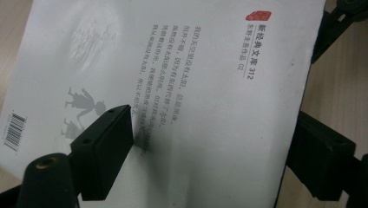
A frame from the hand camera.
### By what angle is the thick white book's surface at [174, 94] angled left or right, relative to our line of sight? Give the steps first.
Normal (right, down, forward): (-0.39, -0.15, -0.91)
Result: 26° left.

